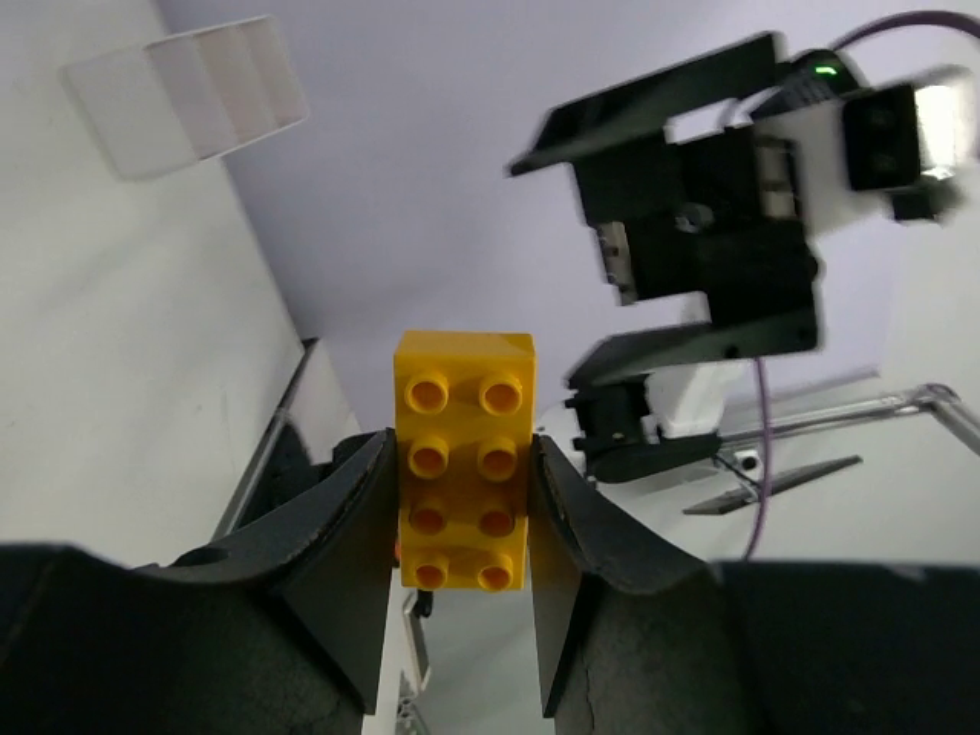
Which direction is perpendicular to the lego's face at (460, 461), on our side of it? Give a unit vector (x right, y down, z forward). x=-0.01, y=0.33, z=-0.94
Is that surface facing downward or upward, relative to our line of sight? down
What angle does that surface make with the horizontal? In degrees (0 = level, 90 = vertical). 90°
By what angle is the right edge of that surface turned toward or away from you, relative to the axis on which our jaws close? 0°
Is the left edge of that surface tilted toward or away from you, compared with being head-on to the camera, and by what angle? 3° away
